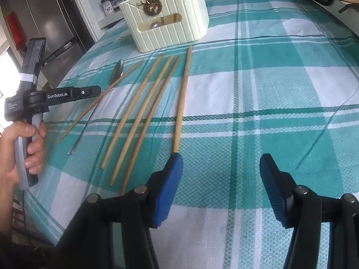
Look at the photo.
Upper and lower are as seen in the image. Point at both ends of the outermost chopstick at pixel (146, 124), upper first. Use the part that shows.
(179, 57) and (122, 193)
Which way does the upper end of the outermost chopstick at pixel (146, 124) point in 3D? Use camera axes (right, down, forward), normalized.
x=0.26, y=-0.85, z=0.46
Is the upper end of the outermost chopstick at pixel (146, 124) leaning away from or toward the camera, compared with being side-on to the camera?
away
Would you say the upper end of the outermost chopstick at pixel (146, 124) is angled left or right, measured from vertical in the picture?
right
